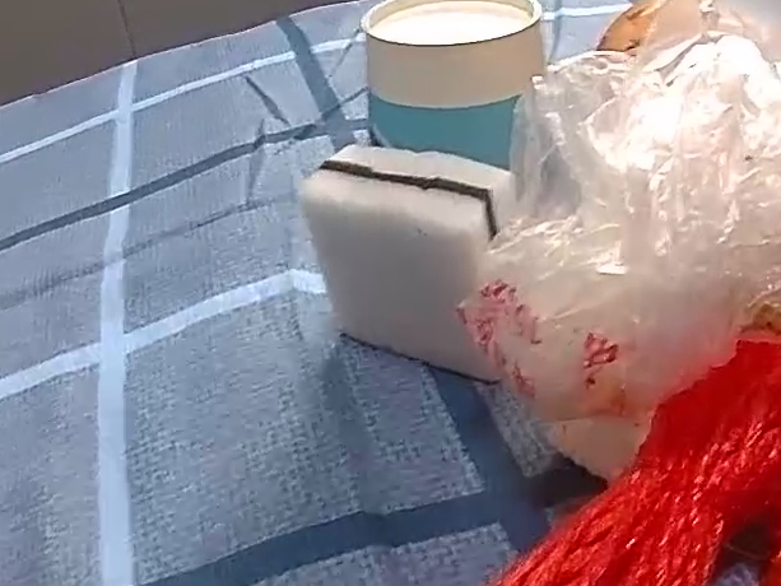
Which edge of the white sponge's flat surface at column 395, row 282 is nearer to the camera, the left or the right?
right
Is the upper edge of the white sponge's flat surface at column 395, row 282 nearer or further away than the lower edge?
nearer
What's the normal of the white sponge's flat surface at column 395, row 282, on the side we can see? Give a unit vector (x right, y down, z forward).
x=-0.49, y=0.60, z=-0.64
